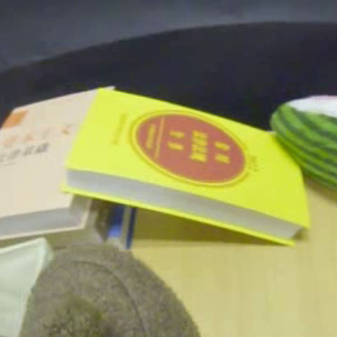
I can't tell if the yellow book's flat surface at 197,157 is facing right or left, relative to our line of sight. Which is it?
right

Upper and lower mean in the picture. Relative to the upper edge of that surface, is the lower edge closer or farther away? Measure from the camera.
closer

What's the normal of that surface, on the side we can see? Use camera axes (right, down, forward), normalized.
(0.31, -0.70, -0.64)

